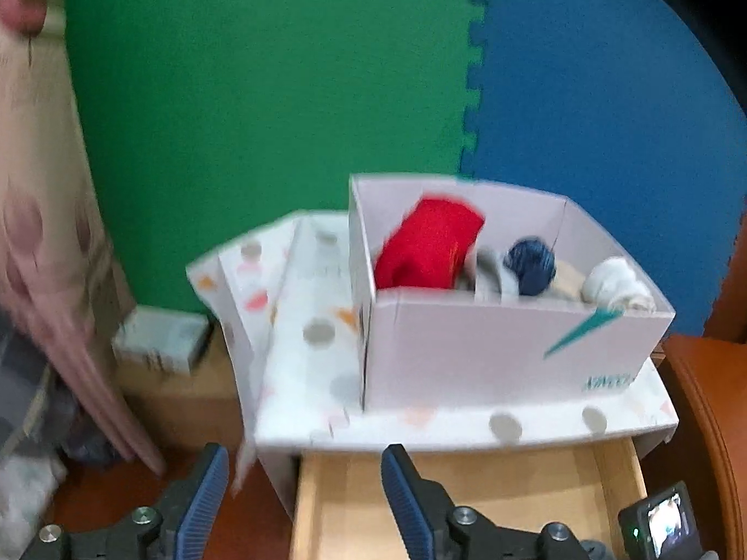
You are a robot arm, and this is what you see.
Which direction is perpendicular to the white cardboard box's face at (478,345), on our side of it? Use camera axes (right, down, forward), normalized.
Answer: (0.09, 0.57, -0.82)
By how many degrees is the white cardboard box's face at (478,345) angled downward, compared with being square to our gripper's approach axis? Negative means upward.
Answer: 33
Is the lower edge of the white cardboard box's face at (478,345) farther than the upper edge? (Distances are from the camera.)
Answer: Yes
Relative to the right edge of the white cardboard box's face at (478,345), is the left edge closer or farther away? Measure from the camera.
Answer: Closer
